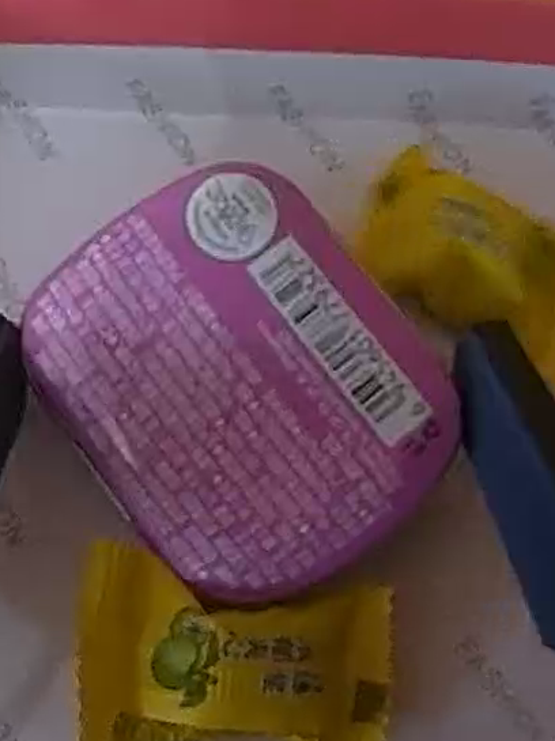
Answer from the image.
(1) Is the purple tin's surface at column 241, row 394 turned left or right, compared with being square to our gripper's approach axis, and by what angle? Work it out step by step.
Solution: Normal (right, down, forward): (0.05, -0.18, -0.98)
Fingers: (-0.06, -0.54, 0.84)
Result: left by 1°
